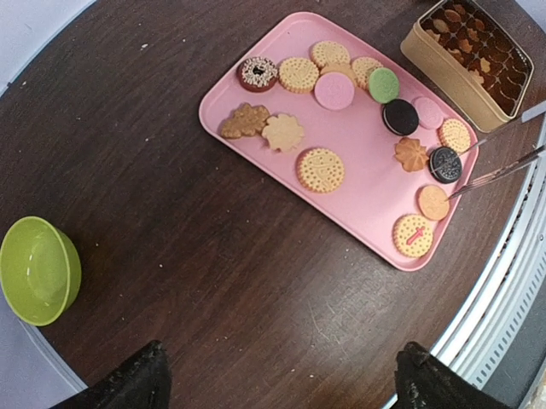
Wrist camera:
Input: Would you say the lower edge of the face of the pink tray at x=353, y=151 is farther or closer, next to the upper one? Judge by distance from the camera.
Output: closer
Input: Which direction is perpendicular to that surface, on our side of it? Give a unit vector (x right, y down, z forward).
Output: [0.06, -0.15, -0.99]
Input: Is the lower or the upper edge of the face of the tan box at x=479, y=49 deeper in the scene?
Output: upper
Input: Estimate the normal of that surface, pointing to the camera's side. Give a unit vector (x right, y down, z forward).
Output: [0.03, -0.15, -0.99]
